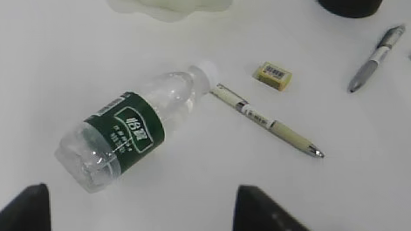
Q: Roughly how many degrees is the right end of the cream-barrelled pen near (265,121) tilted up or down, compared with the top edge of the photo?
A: 32 degrees down
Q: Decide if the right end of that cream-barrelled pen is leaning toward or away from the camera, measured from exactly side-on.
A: Toward
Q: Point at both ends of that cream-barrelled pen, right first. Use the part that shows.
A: (323,158) and (213,88)
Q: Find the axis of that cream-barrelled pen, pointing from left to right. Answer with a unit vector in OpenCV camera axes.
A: (0.78, 0.54, -0.32)
